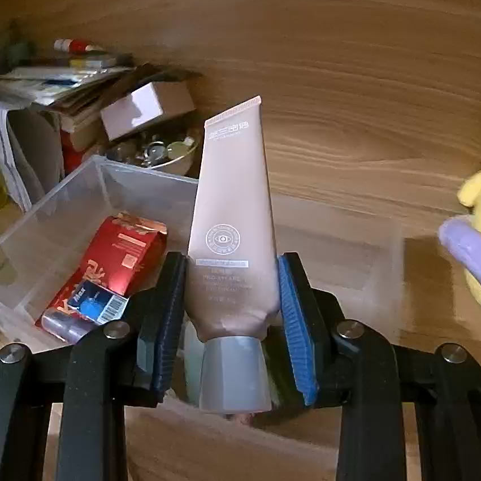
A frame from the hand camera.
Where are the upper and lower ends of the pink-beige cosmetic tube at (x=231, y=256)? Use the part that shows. (x=233, y=96) and (x=229, y=413)
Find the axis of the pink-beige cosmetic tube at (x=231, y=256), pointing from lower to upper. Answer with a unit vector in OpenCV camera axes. x=-0.01, y=-0.83, z=0.56
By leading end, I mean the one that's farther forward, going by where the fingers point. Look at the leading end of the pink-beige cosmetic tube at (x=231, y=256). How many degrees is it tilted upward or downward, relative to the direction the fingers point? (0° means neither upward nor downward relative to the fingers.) 31° upward.
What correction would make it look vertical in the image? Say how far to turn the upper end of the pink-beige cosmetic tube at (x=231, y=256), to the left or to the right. Turn it 1° to the left.
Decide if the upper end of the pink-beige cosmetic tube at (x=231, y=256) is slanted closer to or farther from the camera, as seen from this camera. Farther from the camera.
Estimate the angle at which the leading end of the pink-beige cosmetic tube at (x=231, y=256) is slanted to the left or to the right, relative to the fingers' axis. 1° to the right.
